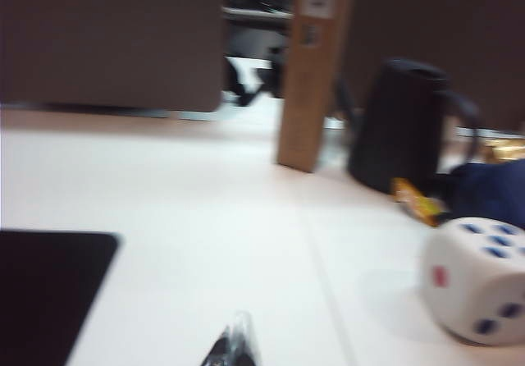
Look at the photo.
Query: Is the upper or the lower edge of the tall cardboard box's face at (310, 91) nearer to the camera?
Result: the upper edge
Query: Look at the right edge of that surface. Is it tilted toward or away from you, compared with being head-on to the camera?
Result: toward me
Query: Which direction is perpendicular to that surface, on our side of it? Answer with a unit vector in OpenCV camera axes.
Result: x=-0.32, y=0.42, z=-0.85
